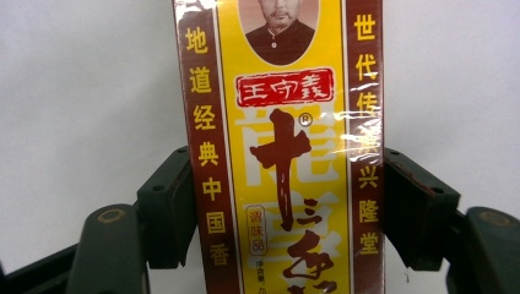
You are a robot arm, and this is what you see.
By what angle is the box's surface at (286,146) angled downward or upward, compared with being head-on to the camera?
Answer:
10 deg down
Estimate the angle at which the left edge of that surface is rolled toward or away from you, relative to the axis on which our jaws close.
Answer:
2 deg away
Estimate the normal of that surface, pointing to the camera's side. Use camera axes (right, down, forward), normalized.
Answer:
(-0.03, 0.18, -0.98)
